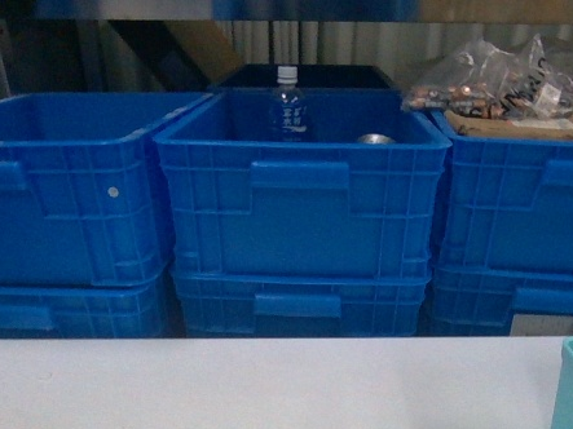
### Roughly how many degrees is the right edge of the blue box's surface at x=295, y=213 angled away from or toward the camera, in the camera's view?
toward by 3 degrees

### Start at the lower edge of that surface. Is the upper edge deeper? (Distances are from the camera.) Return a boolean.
false

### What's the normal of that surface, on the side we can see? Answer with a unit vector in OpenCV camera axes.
[-0.07, 0.36, -0.93]

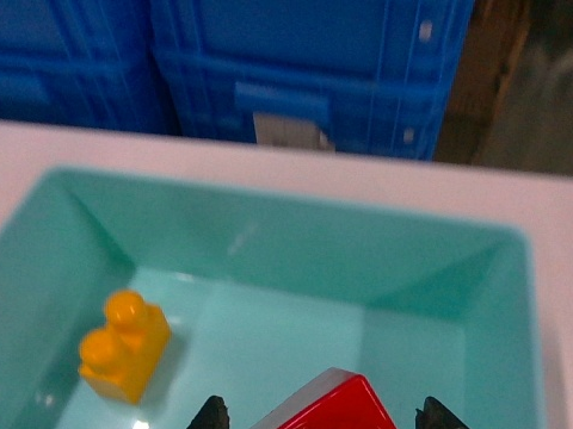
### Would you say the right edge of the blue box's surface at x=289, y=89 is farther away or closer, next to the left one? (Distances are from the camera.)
closer

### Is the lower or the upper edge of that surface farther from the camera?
lower

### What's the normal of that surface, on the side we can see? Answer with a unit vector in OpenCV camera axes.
[-0.33, 0.71, -0.62]

